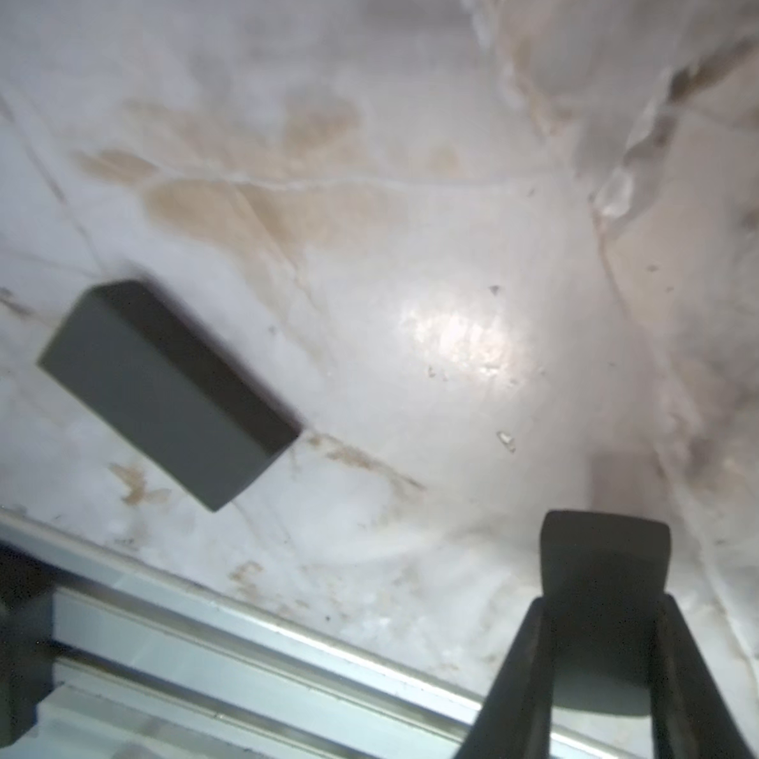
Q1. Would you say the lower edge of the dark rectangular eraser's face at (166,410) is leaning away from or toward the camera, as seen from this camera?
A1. Away.

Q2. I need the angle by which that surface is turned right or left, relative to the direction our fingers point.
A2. 1 degree left.

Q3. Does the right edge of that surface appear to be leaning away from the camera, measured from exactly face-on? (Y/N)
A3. N

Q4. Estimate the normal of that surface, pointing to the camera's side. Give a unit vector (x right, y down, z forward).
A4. (-0.45, 0.35, -0.82)

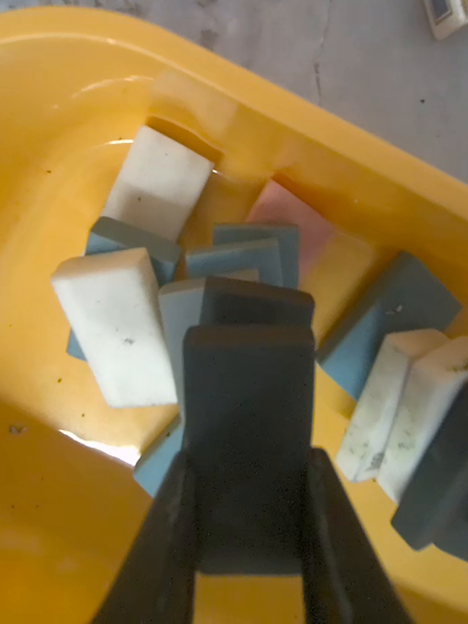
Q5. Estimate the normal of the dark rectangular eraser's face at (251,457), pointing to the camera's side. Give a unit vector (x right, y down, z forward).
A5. (-0.03, 0.33, -0.95)

